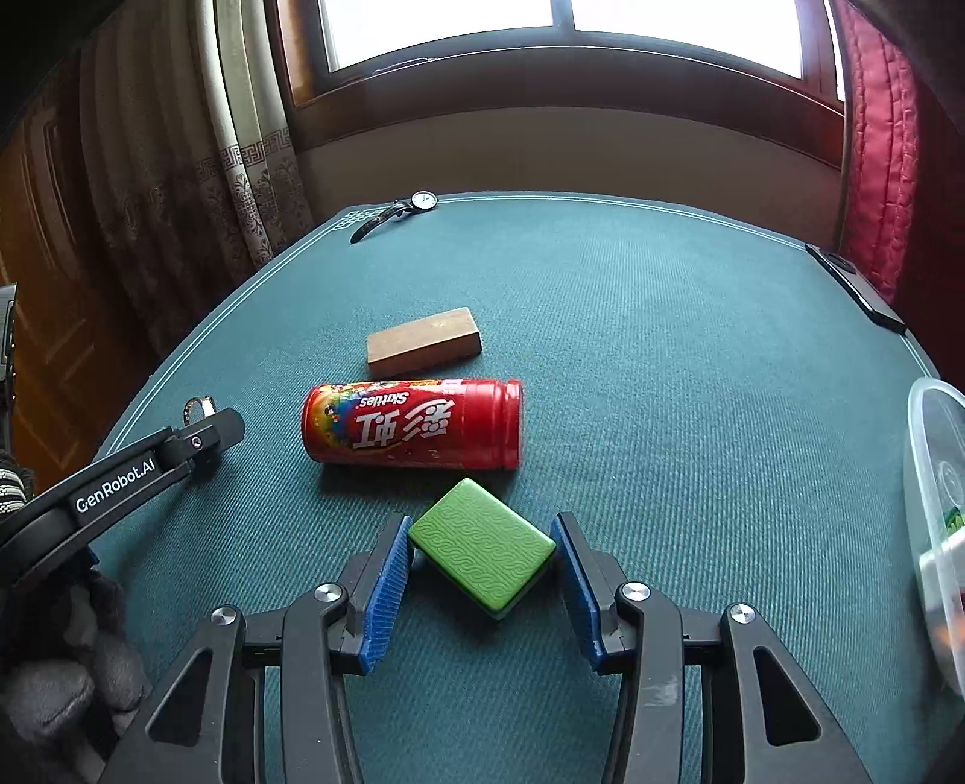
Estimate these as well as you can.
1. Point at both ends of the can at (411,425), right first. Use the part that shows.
(522,427) and (301,423)
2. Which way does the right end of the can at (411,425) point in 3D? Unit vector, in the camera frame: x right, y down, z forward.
[0.99, 0.00, -0.13]
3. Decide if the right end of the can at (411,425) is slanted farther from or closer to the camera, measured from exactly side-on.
closer
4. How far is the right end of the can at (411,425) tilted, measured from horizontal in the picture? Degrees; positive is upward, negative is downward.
-1
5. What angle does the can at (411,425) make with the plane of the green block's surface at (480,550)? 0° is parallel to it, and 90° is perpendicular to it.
3 degrees
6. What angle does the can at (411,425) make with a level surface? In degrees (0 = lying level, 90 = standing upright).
2 degrees
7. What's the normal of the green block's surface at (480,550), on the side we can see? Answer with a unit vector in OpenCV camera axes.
[-0.05, -0.68, -0.73]
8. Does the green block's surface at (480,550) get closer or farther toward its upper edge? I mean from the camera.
farther
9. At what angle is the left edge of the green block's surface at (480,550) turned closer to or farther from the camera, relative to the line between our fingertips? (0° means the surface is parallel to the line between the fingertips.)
farther by 3 degrees
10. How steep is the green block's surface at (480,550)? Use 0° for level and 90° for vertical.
5 degrees
